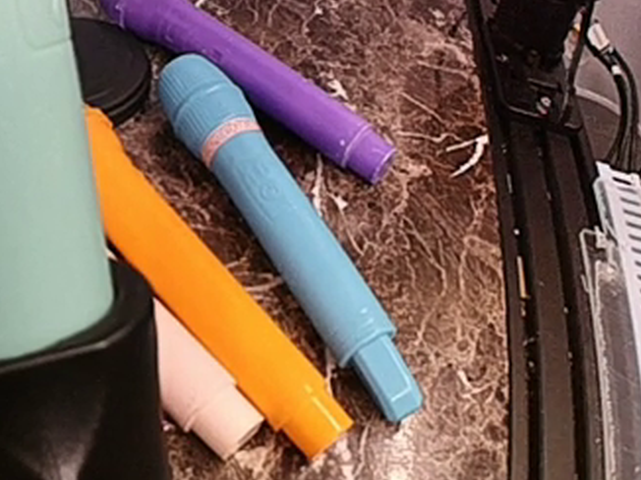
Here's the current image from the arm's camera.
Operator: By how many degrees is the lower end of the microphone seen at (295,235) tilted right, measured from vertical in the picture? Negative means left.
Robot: 34
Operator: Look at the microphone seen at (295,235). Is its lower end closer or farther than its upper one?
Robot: Closer
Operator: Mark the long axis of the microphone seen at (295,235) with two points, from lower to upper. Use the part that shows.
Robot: (410,414) and (171,62)
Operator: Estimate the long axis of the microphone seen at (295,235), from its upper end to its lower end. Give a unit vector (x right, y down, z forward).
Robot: x=0.54, y=0.76, z=-0.36
